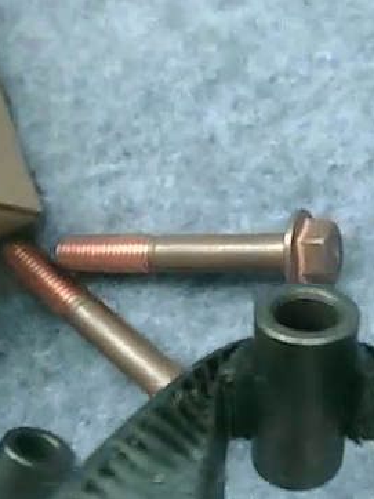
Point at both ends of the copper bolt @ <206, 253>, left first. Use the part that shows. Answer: <55, 258> and <341, 248>
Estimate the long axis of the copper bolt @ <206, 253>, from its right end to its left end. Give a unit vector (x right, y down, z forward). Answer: [-0.85, 0.03, 0.53]
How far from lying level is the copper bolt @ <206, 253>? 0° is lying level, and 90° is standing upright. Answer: 7 degrees
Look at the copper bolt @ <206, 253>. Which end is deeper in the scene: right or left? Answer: the left end
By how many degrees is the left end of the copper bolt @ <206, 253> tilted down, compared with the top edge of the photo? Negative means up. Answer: 2
